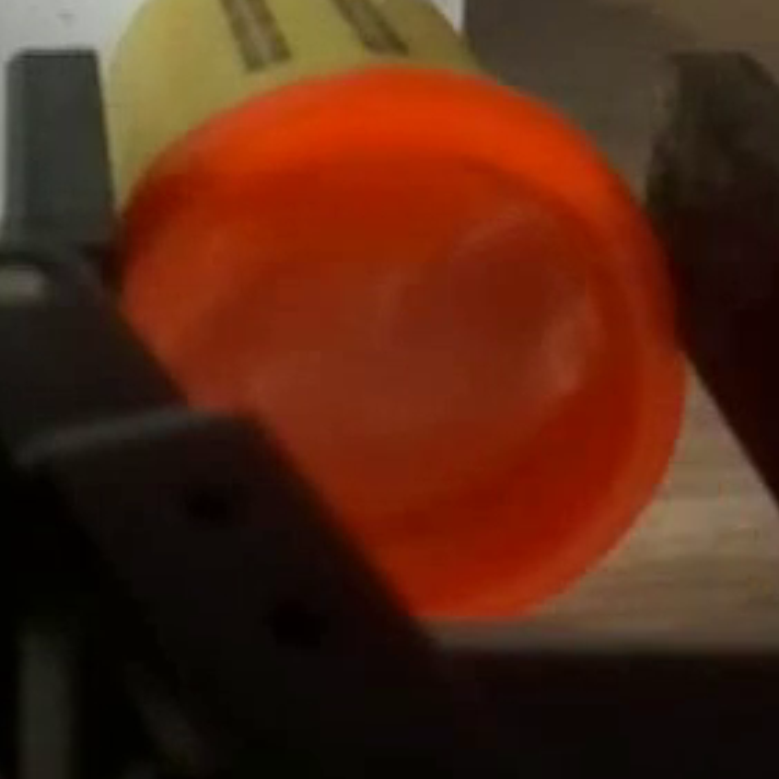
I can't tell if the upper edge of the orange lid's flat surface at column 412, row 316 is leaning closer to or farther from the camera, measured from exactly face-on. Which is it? Closer to the camera.
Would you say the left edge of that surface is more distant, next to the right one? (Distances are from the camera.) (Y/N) N
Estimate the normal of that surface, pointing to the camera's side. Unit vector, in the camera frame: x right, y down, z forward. [0.13, 0.49, -0.86]
